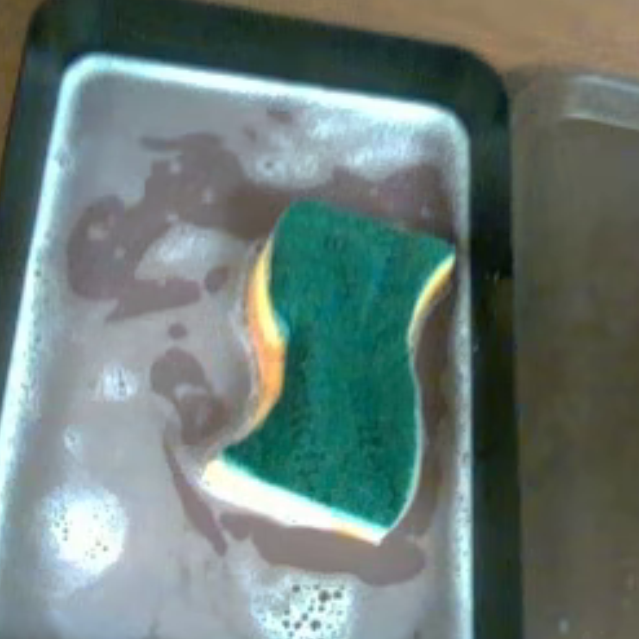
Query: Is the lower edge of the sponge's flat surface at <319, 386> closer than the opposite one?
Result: yes
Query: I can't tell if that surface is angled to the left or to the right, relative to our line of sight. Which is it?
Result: to the right
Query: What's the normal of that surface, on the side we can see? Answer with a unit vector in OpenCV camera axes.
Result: x=0.15, y=-0.39, z=-0.91
